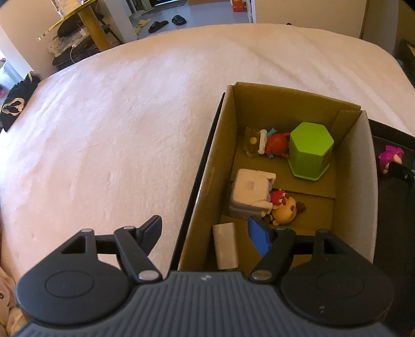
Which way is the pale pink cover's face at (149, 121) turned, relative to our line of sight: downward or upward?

Up

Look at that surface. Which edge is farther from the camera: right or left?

Left

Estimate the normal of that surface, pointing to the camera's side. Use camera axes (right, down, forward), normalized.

[-0.18, -0.45, -0.87]

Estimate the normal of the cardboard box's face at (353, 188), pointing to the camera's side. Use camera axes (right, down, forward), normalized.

[-0.96, -0.15, 0.23]

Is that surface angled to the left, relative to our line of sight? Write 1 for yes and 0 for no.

1

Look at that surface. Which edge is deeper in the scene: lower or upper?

Upper

